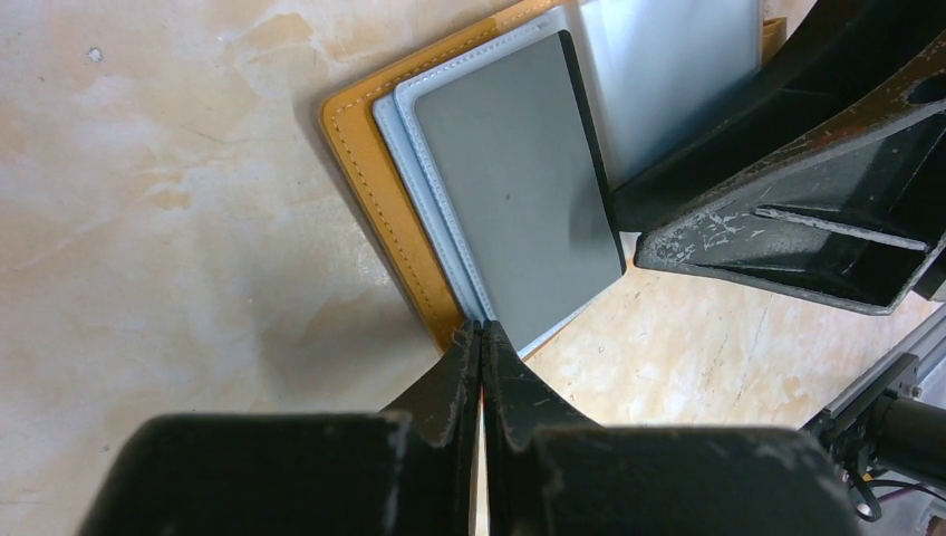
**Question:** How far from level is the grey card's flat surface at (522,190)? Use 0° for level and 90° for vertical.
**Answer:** 4 degrees

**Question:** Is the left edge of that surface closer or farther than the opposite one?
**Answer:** closer

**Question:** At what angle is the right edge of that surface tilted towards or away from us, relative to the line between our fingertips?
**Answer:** away by 31 degrees

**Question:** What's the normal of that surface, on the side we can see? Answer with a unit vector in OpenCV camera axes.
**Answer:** [0.50, 0.21, -0.84]

